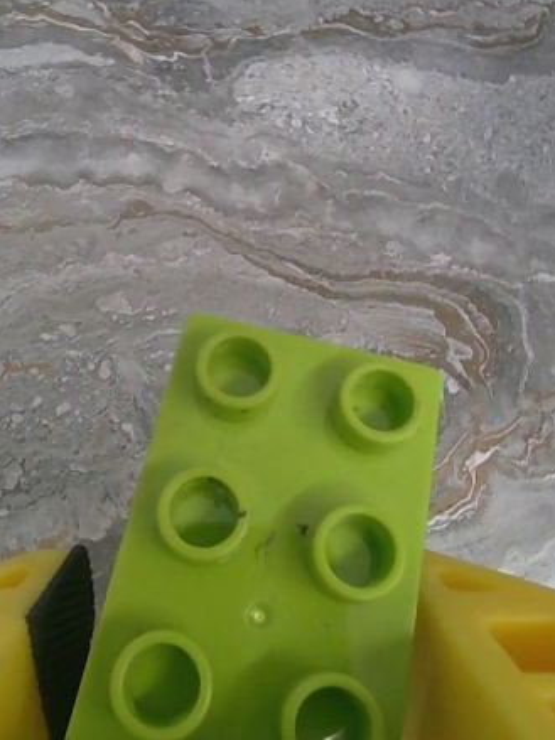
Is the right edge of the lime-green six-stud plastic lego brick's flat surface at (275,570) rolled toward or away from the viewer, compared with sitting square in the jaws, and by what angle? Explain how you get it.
Normal (right, down, forward): [0.12, -0.30, -0.95]
Line between the fingertips: [1.00, -0.01, 0.07]
Result: Away by 3 degrees.
